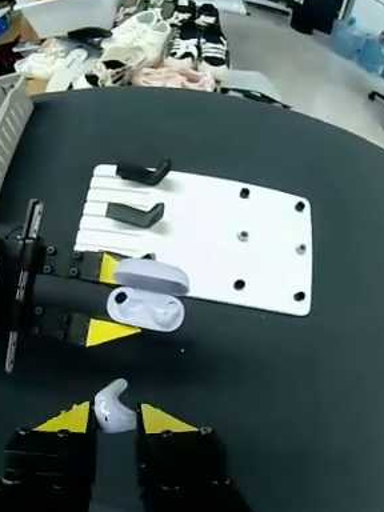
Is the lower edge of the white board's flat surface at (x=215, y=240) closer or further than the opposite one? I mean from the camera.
Closer

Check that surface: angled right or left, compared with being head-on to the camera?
Right

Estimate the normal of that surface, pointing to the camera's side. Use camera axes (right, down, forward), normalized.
[0.10, -0.29, -0.95]

